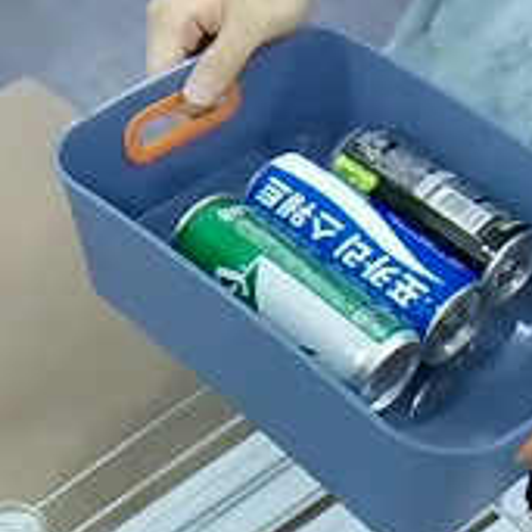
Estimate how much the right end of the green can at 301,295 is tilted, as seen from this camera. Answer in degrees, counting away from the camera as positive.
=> -28
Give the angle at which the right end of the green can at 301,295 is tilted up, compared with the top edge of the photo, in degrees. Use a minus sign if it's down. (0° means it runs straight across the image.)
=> -39
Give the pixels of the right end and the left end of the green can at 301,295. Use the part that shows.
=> 409,385 and 190,210
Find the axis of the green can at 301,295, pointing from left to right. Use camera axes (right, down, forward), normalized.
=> x=0.67, y=0.54, z=-0.50
